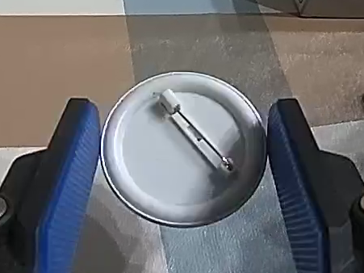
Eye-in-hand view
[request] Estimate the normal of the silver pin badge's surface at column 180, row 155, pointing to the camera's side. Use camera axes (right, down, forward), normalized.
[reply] [0.00, -0.27, -0.96]
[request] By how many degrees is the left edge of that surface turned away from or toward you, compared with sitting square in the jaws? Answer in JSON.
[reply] {"direction": "away", "degrees": 1}
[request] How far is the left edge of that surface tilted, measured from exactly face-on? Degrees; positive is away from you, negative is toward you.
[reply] 0
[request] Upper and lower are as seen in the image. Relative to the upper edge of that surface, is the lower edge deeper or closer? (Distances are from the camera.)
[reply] Closer.
